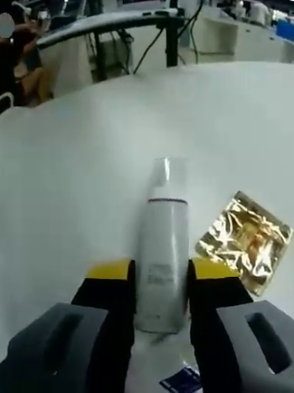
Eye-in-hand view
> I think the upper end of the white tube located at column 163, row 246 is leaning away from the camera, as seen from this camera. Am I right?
yes
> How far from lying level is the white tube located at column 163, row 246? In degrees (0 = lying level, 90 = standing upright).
8°
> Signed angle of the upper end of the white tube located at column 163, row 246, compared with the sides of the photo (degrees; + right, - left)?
3
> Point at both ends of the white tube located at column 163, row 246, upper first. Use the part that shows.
column 167, row 159 and column 159, row 332
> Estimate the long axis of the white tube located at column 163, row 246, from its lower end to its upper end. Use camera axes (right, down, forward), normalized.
x=0.10, y=-0.74, z=0.66
